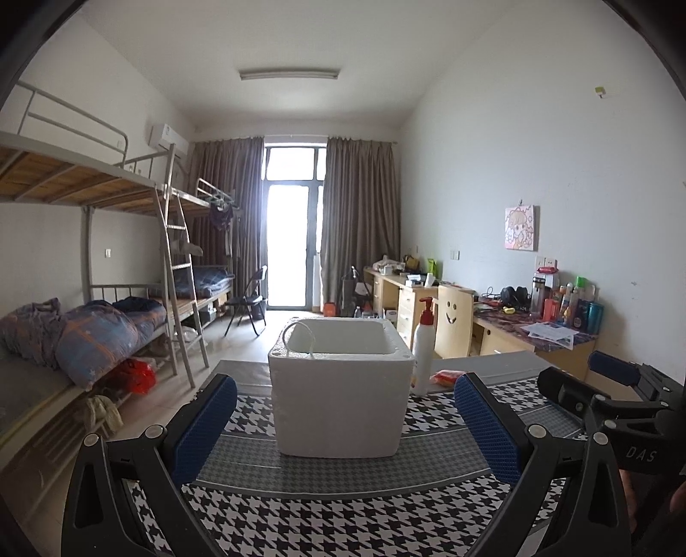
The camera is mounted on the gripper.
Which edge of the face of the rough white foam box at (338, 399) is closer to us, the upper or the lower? Upper
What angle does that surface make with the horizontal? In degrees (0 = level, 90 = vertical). 90°
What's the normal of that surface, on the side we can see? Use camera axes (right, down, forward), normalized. x=0.00, y=0.12, z=-0.99
